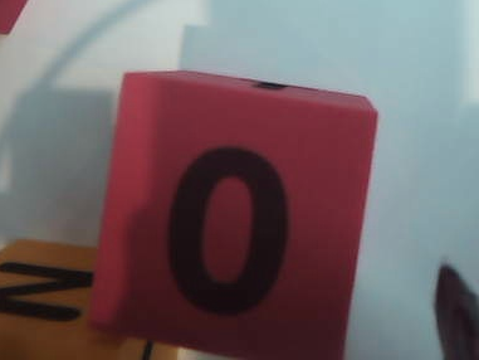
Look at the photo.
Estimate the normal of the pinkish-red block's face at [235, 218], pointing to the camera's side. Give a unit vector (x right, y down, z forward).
x=-0.16, y=0.18, z=-0.97
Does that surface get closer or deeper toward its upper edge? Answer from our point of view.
Closer.
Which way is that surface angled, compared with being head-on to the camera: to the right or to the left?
Left.
